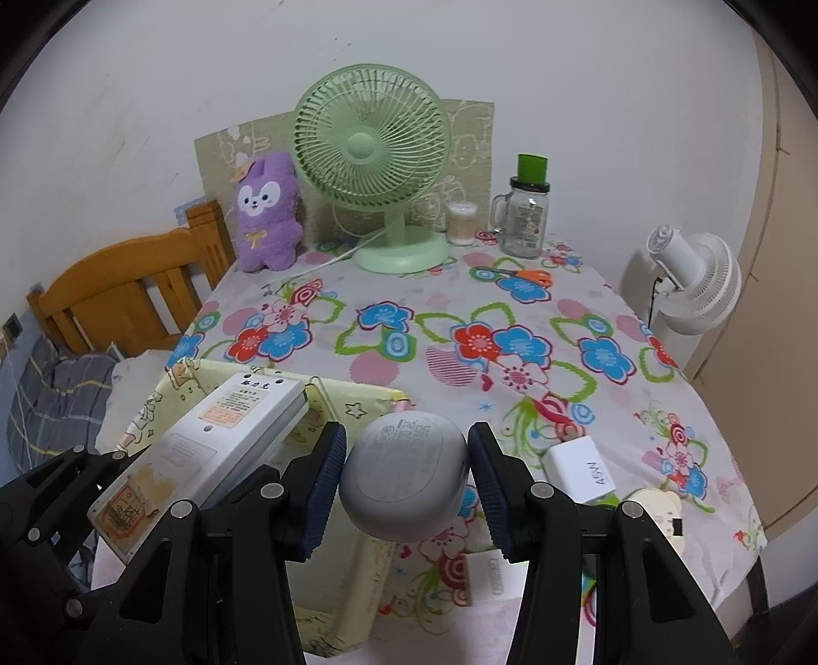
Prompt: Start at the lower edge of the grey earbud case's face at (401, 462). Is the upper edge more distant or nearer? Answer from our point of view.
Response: more distant

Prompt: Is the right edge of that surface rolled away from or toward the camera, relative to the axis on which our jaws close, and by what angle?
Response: 5° toward the camera

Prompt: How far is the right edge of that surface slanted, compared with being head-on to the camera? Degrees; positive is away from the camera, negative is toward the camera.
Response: -7

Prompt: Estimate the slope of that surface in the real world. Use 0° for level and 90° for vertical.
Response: 7°

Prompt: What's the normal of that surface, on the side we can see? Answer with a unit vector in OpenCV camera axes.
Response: (-0.08, -0.84, -0.53)

